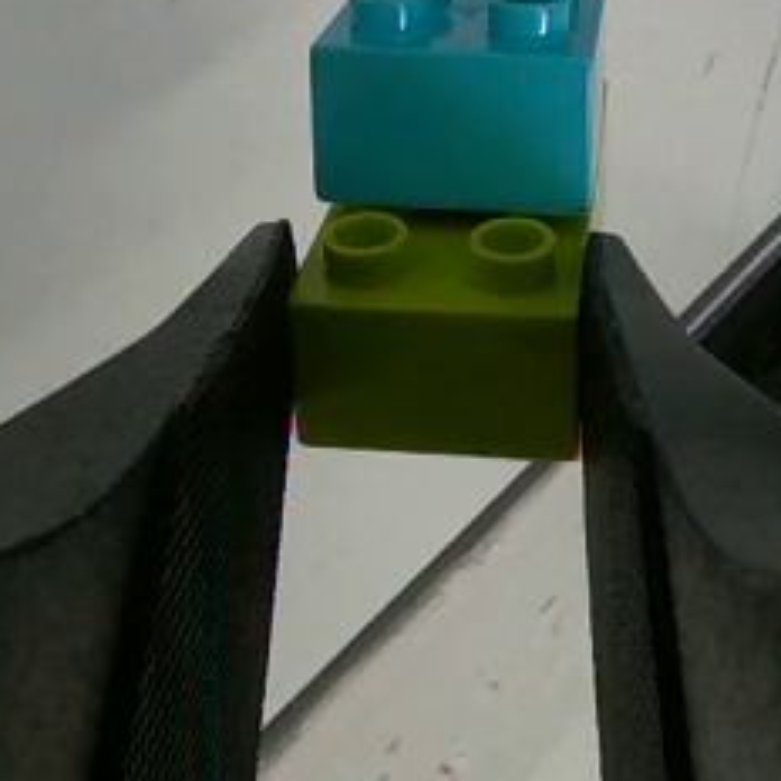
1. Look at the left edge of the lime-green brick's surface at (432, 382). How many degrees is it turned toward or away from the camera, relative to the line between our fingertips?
5° away
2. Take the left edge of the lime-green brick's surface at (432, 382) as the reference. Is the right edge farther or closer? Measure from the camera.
closer
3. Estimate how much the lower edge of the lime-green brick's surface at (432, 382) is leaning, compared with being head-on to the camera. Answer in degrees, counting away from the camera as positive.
30
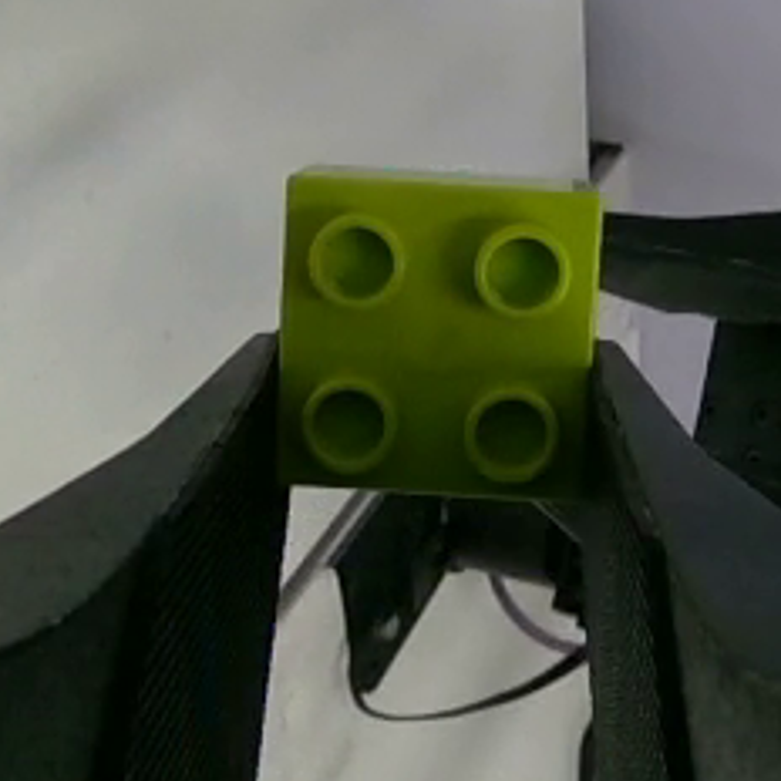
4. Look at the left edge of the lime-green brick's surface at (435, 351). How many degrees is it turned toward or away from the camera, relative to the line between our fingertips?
0°
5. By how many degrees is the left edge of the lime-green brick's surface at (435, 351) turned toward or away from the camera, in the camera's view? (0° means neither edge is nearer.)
2° away
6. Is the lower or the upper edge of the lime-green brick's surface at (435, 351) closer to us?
upper
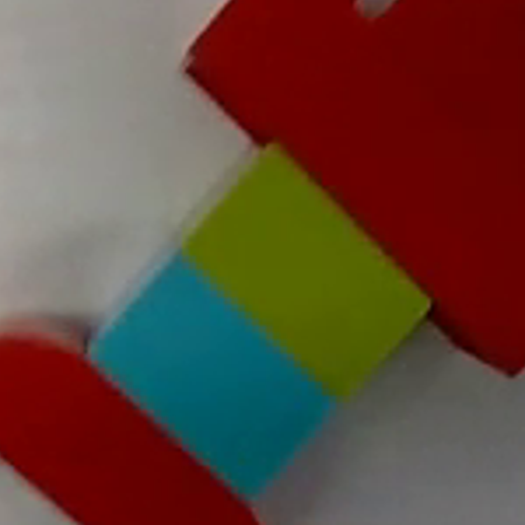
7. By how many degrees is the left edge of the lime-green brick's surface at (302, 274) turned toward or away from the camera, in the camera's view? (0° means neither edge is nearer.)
7° toward
